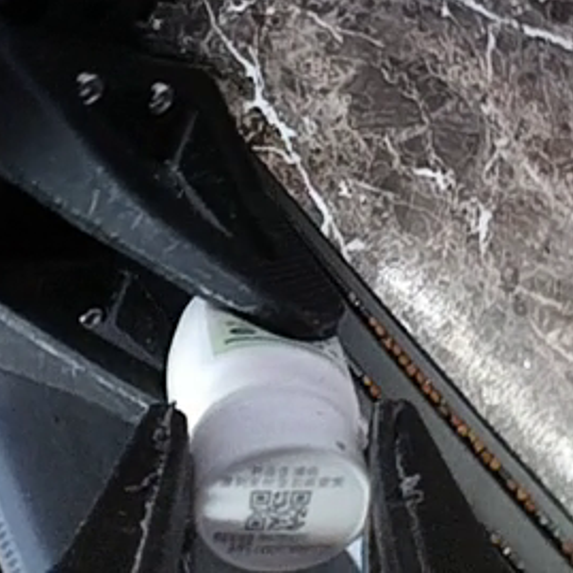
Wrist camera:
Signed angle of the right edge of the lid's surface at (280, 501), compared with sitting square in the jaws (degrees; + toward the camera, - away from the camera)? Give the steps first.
Normal (right, down, forward): (0.17, 0.34, -0.92)
Line between the fingertips: (1.00, -0.01, 0.00)
Result: -10
